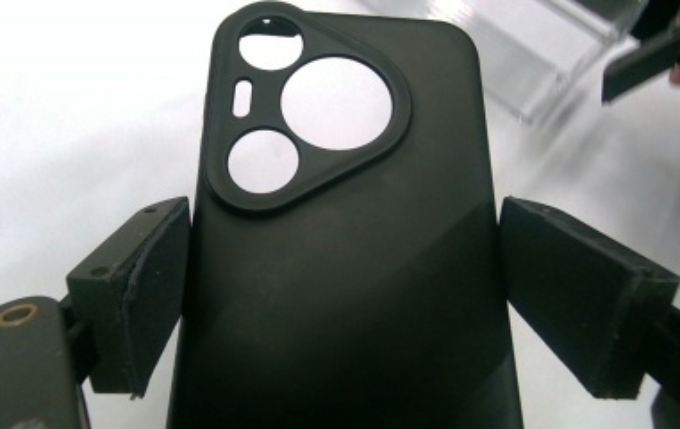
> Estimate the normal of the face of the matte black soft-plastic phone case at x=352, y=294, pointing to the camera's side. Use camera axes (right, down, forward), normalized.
(0.16, -0.23, -0.96)
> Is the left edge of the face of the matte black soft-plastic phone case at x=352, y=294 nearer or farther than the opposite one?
nearer
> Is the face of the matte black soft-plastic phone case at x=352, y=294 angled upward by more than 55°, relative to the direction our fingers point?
no
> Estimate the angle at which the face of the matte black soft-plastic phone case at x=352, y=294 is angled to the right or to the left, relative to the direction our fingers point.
5° to the right
